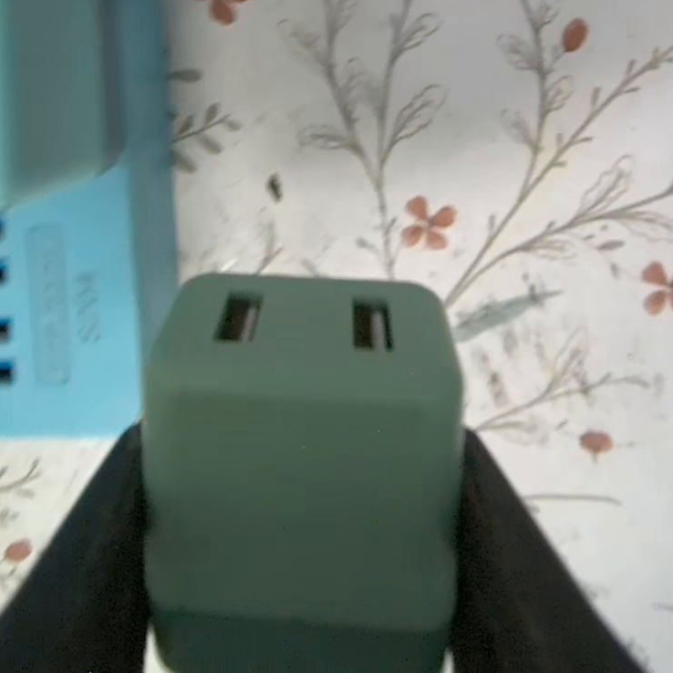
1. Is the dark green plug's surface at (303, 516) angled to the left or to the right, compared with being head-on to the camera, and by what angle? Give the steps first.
Normal (right, down, forward): (0.01, 0.46, -0.89)
Result: 3 degrees to the left.
